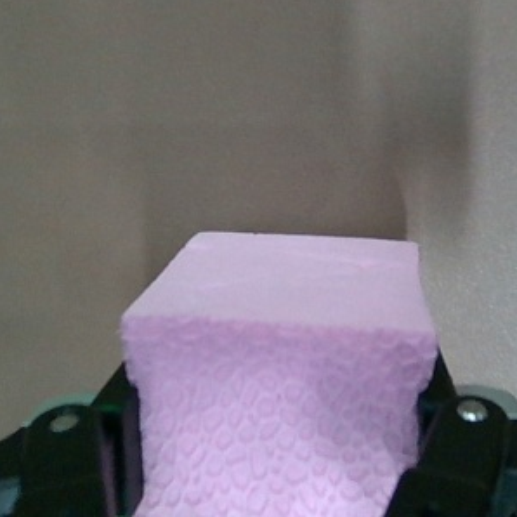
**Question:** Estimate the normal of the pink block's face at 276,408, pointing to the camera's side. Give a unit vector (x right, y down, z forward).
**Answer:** x=-0.15, y=0.21, z=-0.97

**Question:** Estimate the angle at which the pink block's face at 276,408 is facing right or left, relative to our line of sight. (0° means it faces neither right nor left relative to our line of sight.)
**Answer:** Left by 8 deg

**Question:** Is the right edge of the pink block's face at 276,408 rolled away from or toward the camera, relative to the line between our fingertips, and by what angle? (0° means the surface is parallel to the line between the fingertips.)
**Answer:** Toward by 3 deg

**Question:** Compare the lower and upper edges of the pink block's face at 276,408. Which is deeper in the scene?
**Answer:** Lower

